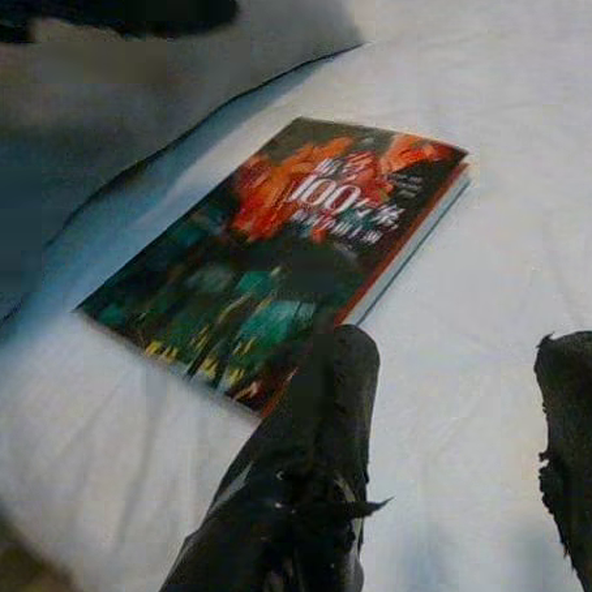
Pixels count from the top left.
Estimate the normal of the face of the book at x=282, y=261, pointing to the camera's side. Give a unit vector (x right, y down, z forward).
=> [-0.32, -0.63, -0.71]
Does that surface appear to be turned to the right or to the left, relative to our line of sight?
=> to the left
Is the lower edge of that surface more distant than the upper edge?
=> no
